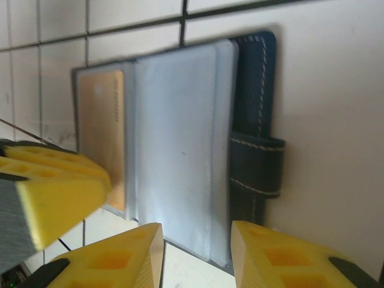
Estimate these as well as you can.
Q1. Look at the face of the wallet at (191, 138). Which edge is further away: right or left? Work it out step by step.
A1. Normal (right, down, forward): [-0.64, 0.07, -0.77]
Result: left

